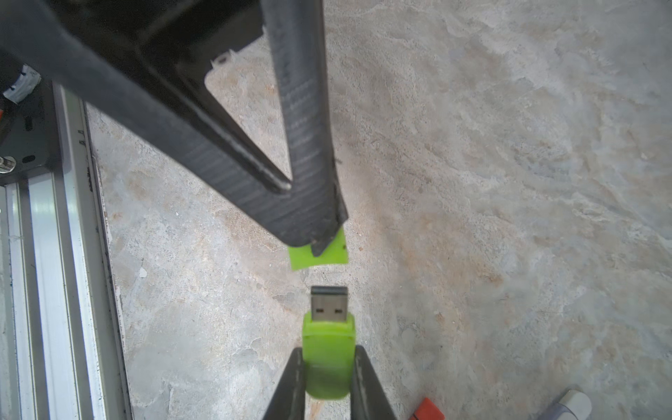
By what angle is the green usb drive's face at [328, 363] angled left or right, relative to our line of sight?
left by 2 degrees
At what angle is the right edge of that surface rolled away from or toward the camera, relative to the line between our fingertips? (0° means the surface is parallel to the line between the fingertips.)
toward by 1 degree
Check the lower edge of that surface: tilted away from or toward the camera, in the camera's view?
away
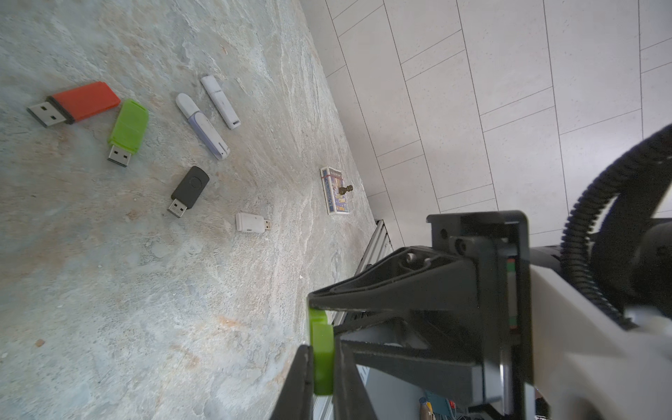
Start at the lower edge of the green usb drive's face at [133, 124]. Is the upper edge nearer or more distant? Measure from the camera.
more distant
